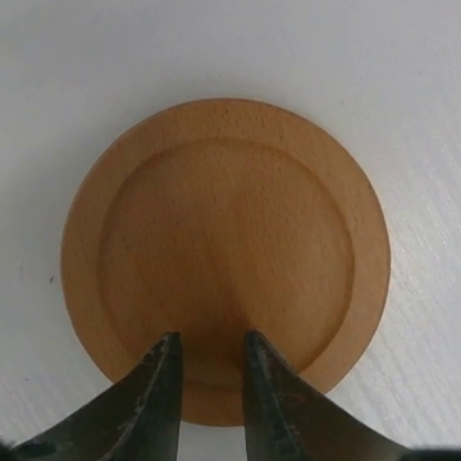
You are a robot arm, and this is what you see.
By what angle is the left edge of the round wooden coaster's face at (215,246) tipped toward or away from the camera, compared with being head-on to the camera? Away by 5 degrees.
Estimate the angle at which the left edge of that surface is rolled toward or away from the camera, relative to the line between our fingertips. Away by 5 degrees.
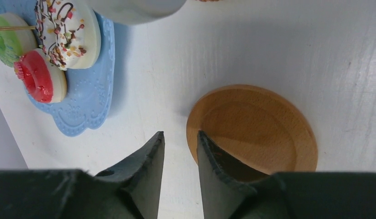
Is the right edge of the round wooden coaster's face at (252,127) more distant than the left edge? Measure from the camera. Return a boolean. False
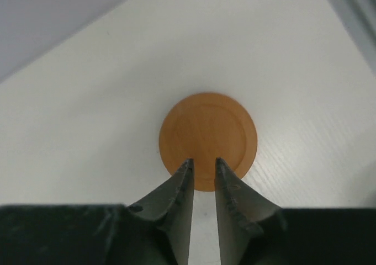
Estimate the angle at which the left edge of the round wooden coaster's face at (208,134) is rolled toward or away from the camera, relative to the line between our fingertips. Away by 3 degrees.
